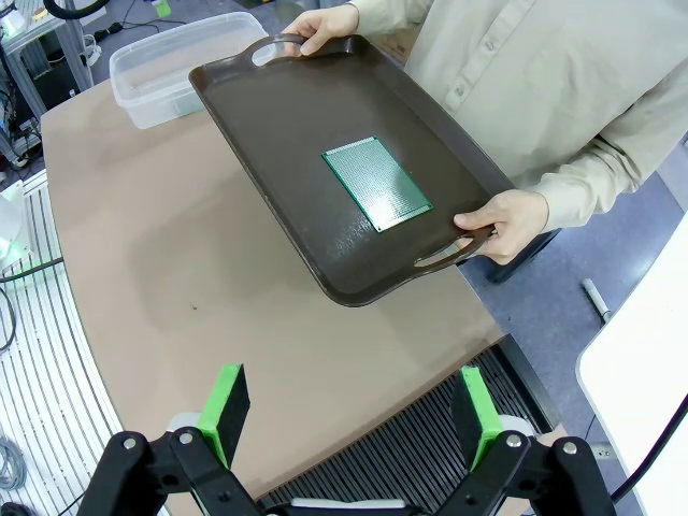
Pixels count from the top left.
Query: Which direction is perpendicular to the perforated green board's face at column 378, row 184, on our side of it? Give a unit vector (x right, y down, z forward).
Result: x=0.16, y=-0.44, z=-0.89
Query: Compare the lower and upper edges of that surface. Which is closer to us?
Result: lower
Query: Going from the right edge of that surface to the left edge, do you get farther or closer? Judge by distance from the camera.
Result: closer
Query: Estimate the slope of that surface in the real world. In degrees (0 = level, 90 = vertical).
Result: 3 degrees
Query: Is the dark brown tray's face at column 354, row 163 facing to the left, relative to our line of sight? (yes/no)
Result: no
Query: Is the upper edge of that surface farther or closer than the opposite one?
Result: farther
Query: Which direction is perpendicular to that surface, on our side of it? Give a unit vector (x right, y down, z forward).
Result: x=0.16, y=-0.44, z=-0.89
